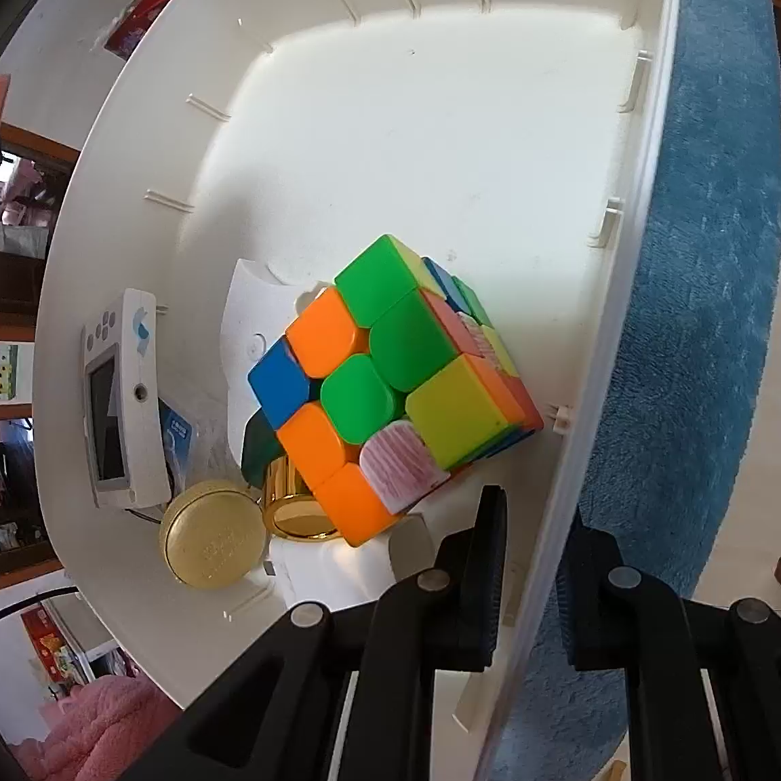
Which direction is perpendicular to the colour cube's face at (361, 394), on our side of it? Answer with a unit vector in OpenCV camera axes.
[-0.45, 0.03, -0.89]

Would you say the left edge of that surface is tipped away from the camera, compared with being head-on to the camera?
yes

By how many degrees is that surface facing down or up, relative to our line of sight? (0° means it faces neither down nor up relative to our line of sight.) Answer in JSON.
{"direction": "down", "degrees": 2}

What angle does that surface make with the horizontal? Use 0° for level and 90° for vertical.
1°

